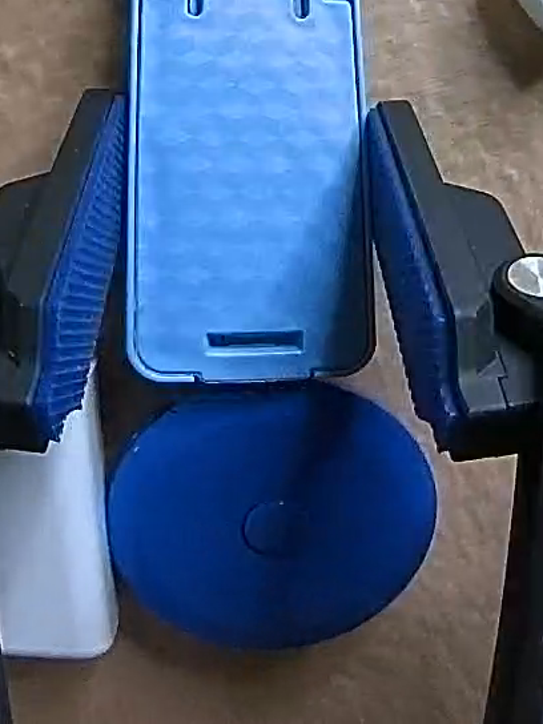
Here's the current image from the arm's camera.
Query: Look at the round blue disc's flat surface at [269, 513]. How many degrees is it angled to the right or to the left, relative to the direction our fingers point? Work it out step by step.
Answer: Normal (right, down, forward): (0.06, 0.16, -0.98)
Fingers: (-0.04, -0.74, 0.67)
Result: 1° right.
